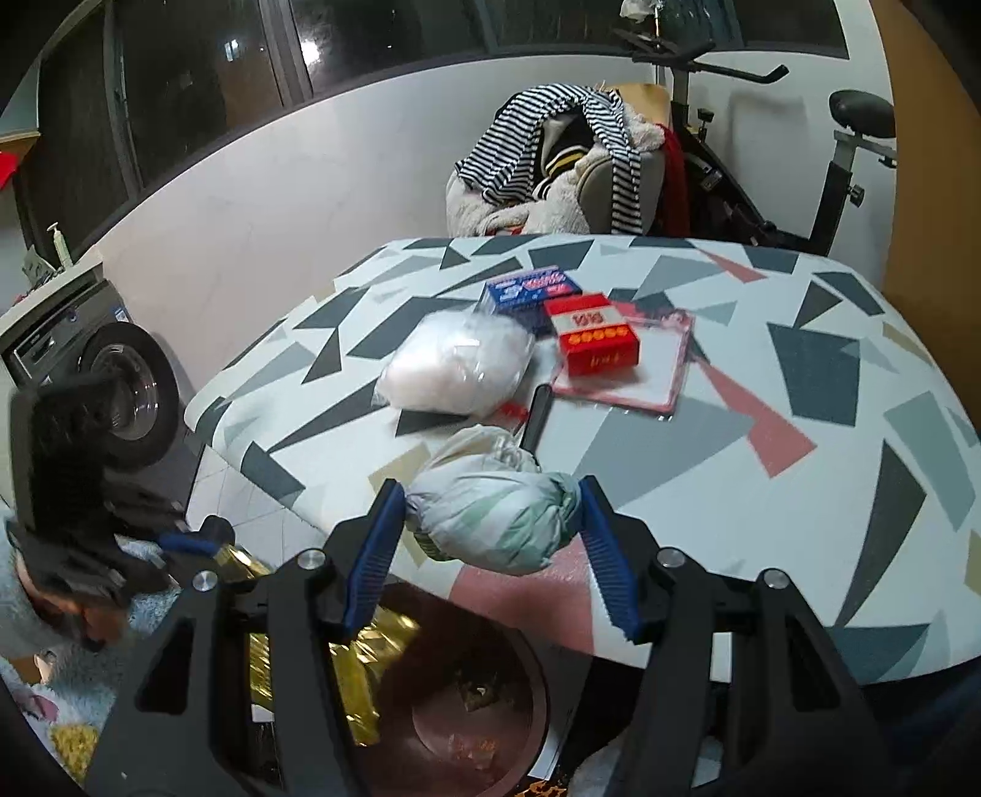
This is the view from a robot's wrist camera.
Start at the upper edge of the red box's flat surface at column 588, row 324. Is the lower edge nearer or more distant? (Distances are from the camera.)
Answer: Nearer.
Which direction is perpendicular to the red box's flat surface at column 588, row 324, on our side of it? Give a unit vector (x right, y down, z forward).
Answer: (-0.19, -0.75, -0.63)
